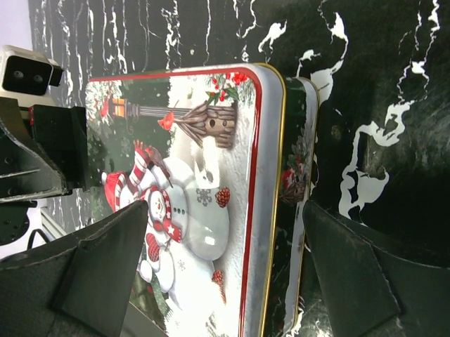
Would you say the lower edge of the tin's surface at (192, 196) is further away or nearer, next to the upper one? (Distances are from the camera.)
further away
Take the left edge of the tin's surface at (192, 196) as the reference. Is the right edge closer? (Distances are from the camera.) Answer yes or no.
yes
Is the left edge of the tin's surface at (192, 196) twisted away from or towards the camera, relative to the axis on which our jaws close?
away
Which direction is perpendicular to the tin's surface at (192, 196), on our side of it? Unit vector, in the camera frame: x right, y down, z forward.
(-0.68, 0.11, -0.73)
